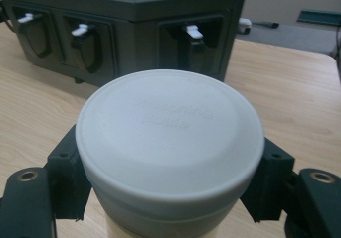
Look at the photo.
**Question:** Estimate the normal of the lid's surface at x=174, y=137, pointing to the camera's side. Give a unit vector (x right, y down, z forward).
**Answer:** [0.08, -0.70, -0.71]

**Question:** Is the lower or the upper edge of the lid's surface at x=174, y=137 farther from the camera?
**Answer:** the upper edge

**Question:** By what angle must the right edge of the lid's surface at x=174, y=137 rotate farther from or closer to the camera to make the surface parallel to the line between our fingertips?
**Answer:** turn it 1 degree farther from the camera

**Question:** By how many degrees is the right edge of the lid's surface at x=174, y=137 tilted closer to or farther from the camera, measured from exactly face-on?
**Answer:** 8 degrees farther from the camera

